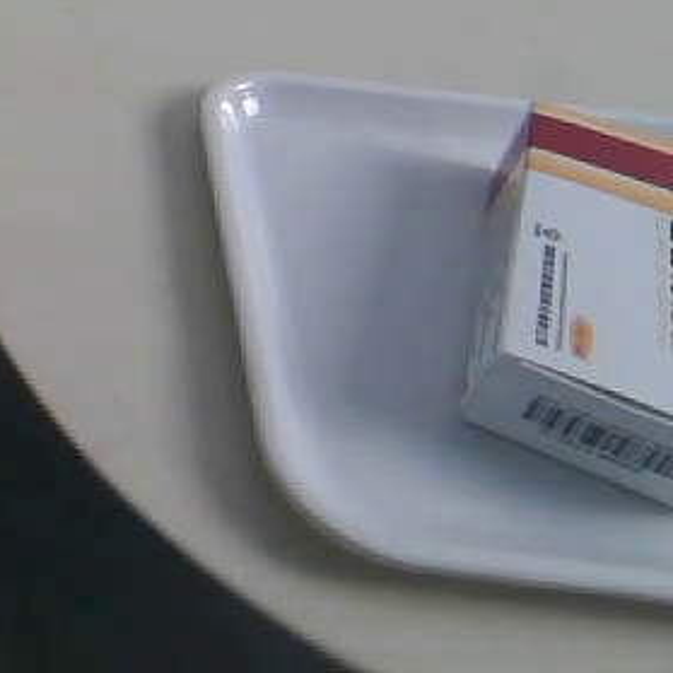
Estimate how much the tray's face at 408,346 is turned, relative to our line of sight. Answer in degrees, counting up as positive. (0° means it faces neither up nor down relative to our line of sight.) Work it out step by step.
Normal (right, down, forward): [0.29, -0.67, -0.69]
Result: 45
